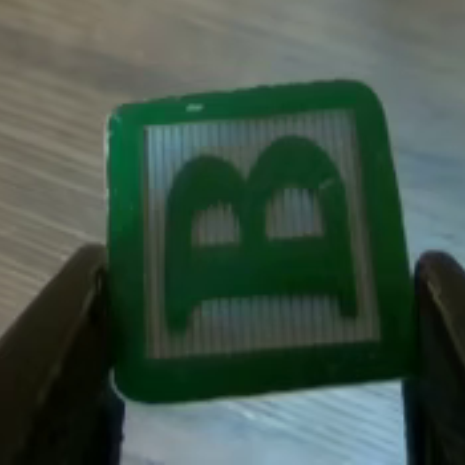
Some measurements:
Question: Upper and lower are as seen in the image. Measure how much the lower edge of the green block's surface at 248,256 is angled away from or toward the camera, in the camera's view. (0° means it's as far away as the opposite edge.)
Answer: 0 degrees

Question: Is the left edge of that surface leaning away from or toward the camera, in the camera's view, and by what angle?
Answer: 3 degrees away

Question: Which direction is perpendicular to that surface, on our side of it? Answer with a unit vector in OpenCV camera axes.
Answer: (-0.06, -0.03, -1.00)

